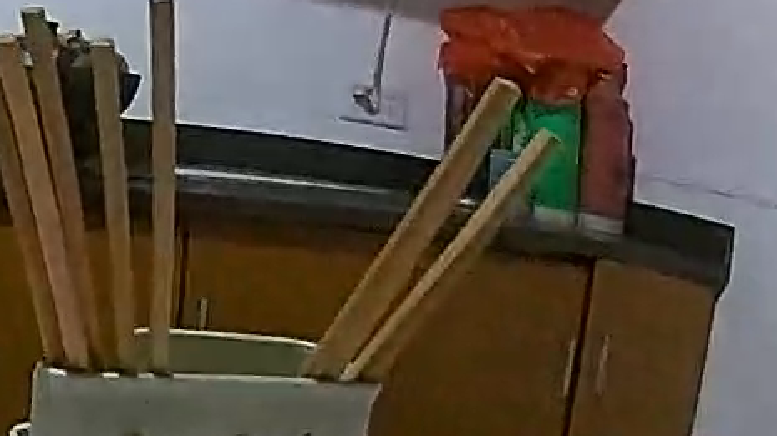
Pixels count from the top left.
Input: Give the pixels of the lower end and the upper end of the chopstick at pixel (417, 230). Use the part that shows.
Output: (320, 378) and (508, 80)
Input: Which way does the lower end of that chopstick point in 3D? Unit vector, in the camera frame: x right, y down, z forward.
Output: [-0.55, 0.83, 0.14]
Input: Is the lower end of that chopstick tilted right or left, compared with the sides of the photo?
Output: left
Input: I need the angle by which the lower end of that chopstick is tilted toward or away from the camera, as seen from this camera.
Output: 8° away
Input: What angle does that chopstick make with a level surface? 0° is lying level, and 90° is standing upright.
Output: 64°
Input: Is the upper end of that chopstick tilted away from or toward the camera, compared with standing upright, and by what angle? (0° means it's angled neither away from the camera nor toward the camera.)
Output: 6° toward
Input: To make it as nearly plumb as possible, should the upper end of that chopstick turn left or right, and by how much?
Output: turn it 26° left
